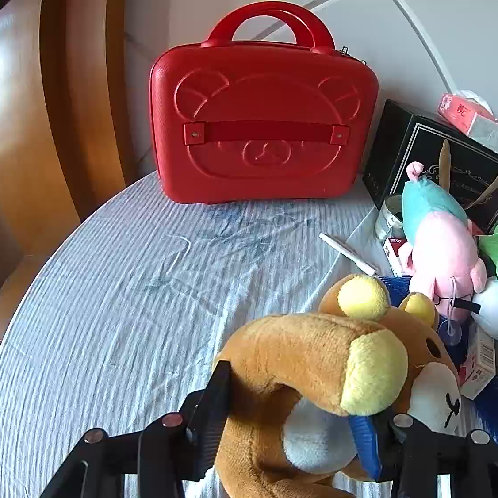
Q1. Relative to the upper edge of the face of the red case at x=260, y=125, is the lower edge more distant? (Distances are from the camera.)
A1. yes

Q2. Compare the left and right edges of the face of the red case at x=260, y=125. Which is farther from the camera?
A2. right

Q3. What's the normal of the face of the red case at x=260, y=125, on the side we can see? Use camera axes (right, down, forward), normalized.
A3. x=0.14, y=0.66, z=-0.74

